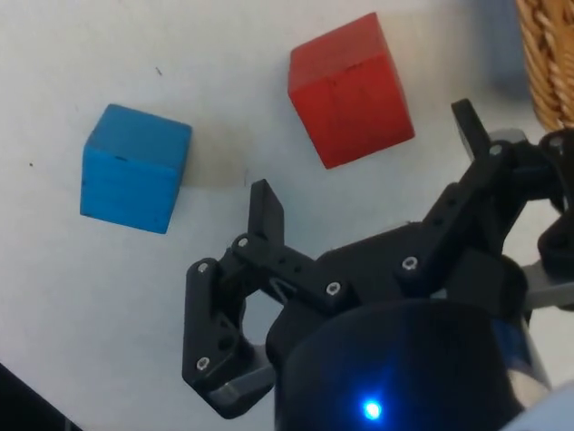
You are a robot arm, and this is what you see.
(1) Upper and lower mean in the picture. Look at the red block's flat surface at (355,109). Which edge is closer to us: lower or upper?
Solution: Upper
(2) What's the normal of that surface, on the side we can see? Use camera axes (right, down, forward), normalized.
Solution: [-0.07, 0.66, -0.75]
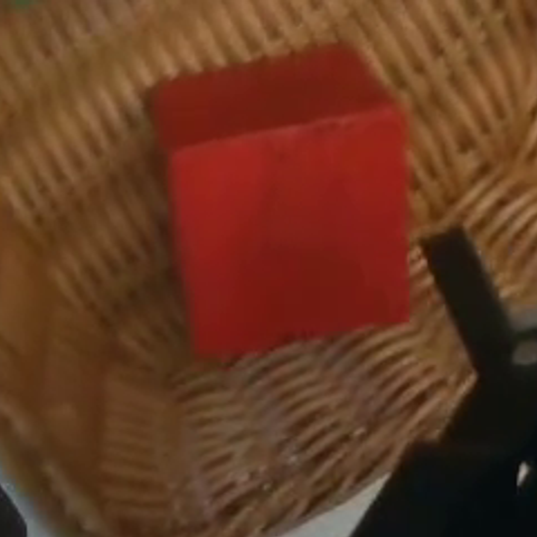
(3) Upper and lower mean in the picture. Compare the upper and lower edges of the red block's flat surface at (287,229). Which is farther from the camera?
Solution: Lower
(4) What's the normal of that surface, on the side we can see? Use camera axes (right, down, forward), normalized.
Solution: [0.14, 0.40, -0.91]
